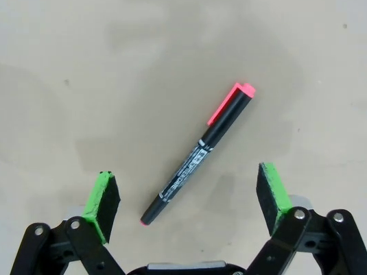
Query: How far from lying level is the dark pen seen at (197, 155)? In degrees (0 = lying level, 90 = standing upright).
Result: 1 degree.
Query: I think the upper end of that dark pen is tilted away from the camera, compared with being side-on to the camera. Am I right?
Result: Nope.
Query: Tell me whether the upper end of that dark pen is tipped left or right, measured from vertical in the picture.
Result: Right.
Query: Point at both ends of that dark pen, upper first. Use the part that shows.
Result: (248, 83) and (143, 225)
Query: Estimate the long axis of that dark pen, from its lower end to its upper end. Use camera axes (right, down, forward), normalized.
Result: [0.54, -0.78, -0.31]
